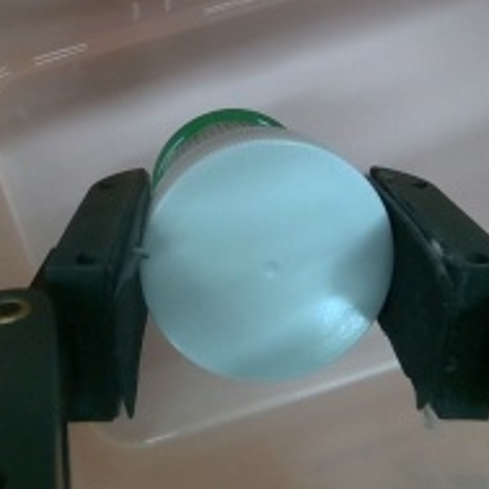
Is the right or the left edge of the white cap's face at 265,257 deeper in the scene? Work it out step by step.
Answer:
Normal (right, down, forward): (0.13, 0.28, -0.95)
Result: Right.
